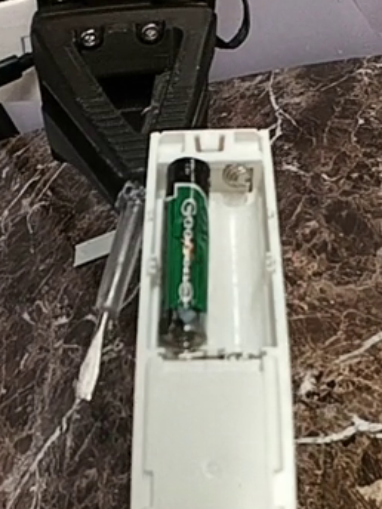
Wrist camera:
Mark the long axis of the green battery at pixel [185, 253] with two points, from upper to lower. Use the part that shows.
[187, 157] and [184, 350]
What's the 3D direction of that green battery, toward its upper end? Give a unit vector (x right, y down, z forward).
(0.00, -0.86, 0.51)
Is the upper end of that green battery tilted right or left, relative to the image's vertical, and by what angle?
1° right
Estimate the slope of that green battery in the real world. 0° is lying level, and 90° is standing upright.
16°
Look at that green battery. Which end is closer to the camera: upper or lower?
lower
